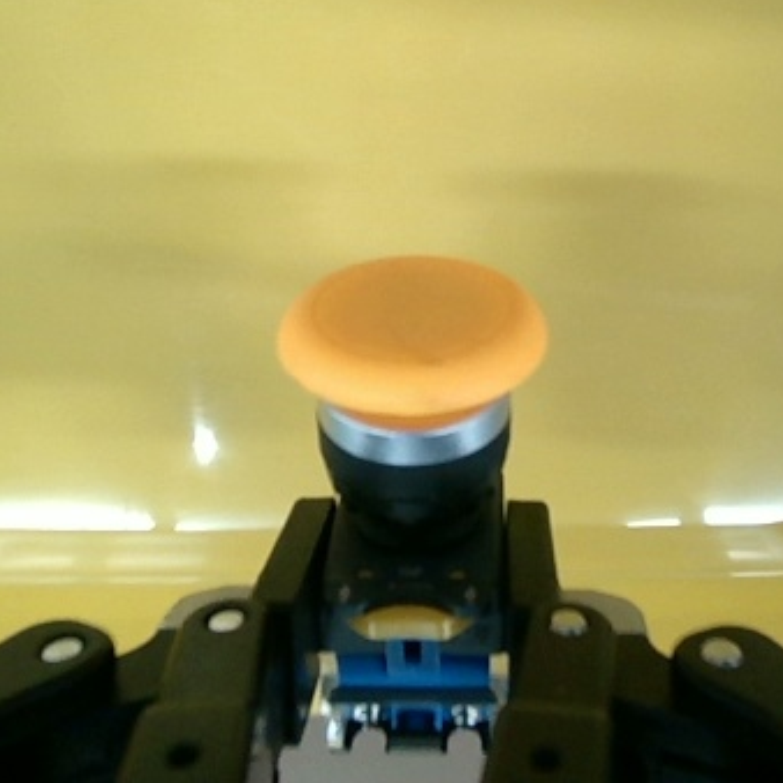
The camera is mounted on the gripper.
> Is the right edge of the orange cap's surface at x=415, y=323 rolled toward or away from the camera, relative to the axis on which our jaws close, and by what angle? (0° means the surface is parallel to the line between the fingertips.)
1° away
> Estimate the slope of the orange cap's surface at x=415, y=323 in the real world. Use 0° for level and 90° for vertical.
90°
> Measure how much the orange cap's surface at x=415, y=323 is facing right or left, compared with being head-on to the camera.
2° left
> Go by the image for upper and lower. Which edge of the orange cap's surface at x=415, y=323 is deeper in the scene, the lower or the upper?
Upper
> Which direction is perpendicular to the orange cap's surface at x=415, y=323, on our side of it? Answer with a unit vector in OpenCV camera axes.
[-0.04, -0.78, -0.62]
